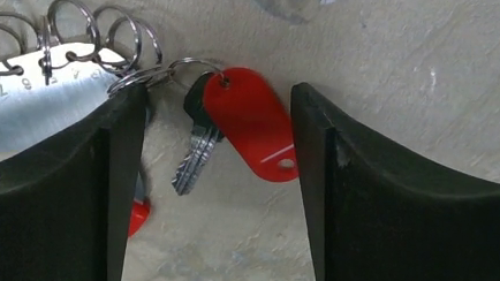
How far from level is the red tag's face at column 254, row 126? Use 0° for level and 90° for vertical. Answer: 3°
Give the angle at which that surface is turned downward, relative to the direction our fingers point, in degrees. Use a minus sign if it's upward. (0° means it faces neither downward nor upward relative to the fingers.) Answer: -34
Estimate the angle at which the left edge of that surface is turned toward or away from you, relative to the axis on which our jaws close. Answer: 3° away from me
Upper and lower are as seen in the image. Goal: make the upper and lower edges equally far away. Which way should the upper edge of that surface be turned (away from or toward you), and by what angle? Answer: Turn it 28° away from me
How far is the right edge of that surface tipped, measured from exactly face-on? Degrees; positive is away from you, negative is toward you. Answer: 0
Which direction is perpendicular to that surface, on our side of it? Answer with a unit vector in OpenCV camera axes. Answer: [-0.01, 0.49, -0.87]
